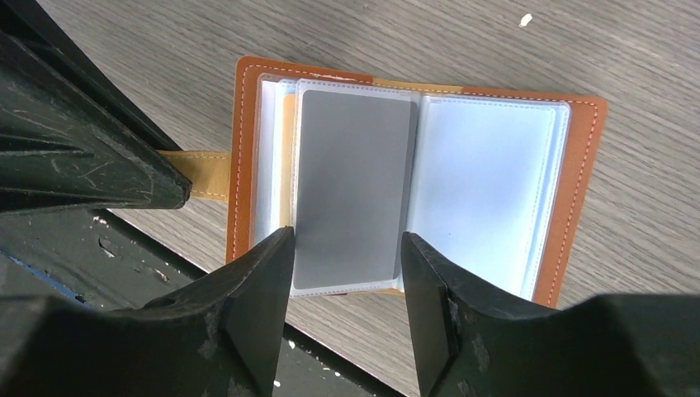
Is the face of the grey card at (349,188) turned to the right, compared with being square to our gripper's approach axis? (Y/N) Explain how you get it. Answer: Normal (right, down, forward): x=0.30, y=0.21, z=-0.93
Fingers: x=0.01, y=-0.77, z=0.64
Result: Y
